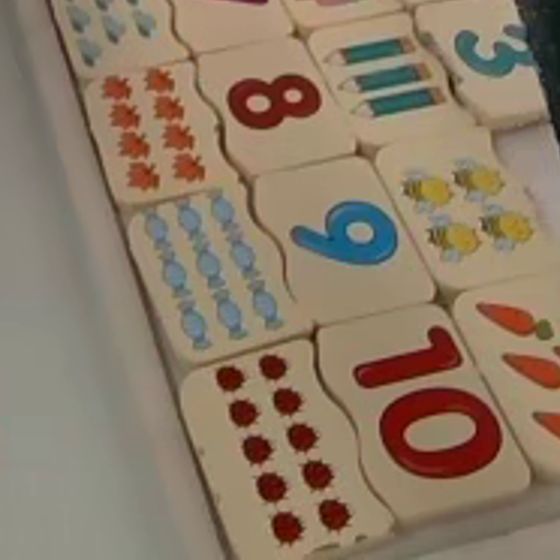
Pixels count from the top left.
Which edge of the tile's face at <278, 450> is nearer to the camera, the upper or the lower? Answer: Lower.
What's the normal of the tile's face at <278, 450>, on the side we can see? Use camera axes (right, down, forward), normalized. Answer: x=0.03, y=-0.50, z=-0.87
